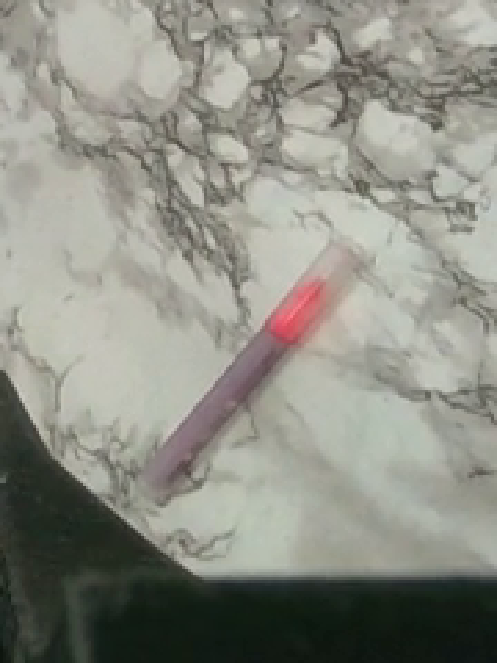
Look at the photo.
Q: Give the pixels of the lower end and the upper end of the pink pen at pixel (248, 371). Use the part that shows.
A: (146, 489) and (351, 251)
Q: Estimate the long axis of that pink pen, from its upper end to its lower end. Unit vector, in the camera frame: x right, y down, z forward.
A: (-0.62, 0.75, 0.21)
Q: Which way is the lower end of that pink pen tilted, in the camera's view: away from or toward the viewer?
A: Away
